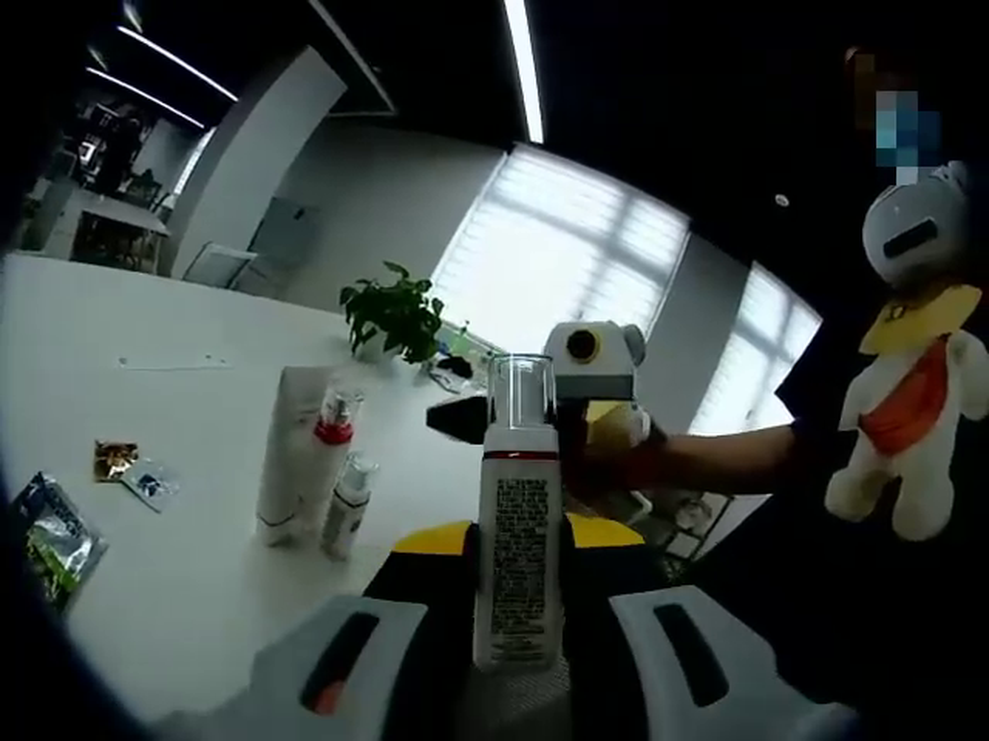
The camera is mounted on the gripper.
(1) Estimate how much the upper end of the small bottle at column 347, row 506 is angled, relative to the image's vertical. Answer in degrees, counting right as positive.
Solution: 17
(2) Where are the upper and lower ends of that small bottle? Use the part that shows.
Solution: column 364, row 455 and column 332, row 557
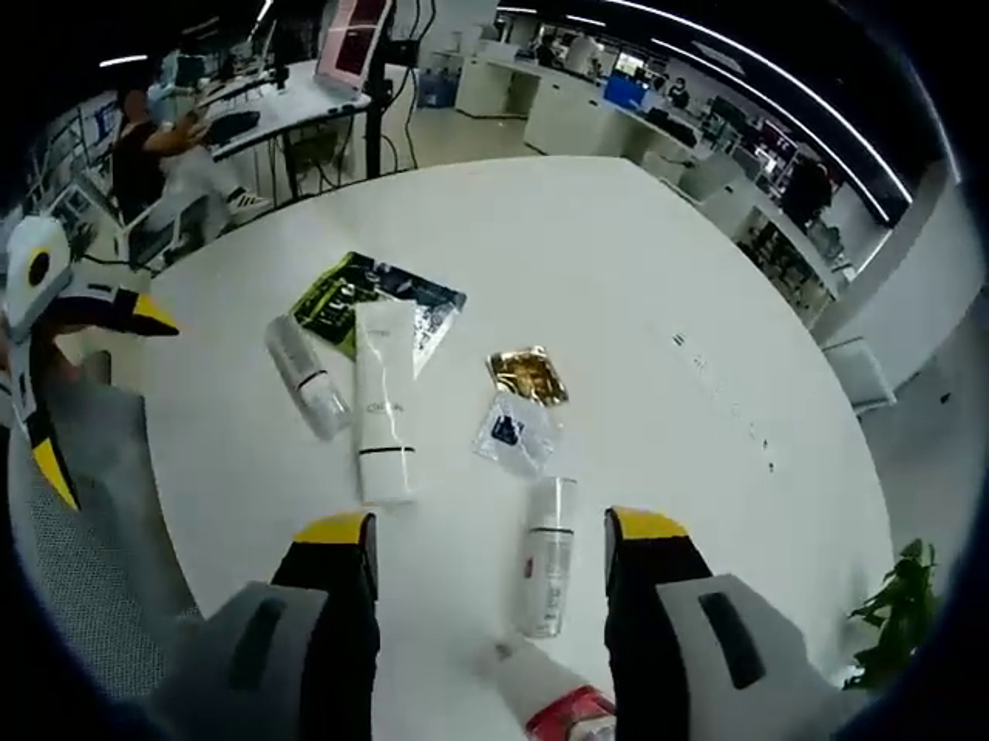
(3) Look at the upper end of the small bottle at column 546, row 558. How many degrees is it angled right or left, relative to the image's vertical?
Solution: Right by 4 deg.
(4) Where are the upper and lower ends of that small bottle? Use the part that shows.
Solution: column 551, row 479 and column 539, row 637
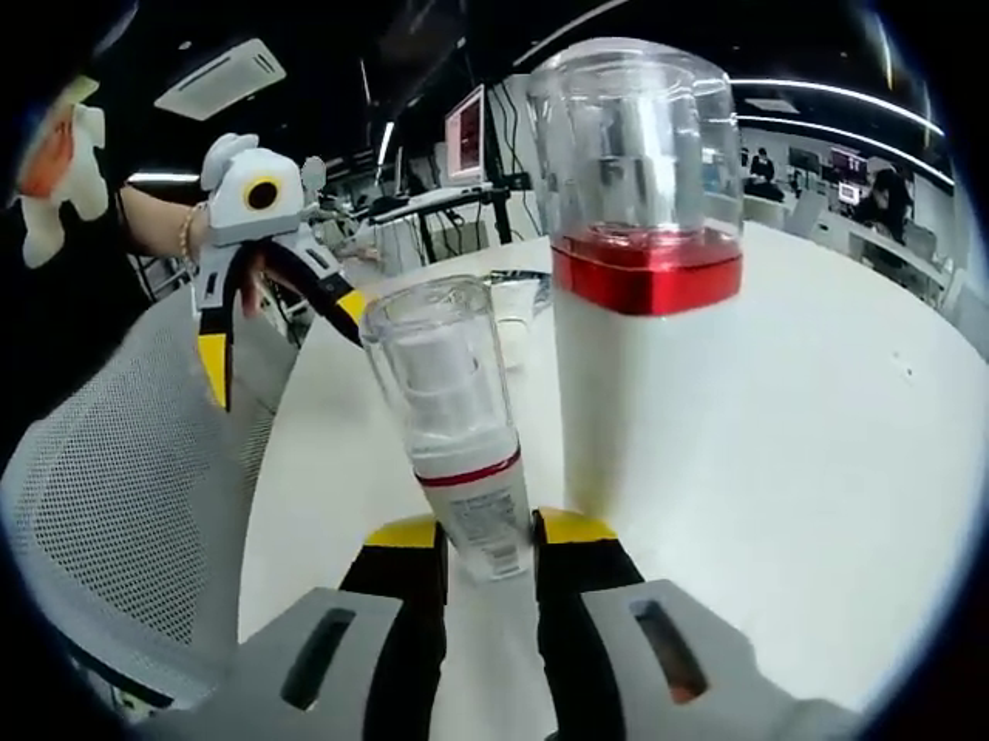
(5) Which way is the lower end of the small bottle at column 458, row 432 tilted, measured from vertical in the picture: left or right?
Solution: Right.
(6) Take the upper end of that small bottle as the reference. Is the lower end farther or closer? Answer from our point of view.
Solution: Farther.
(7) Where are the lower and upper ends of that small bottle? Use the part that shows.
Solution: column 509, row 576 and column 414, row 285
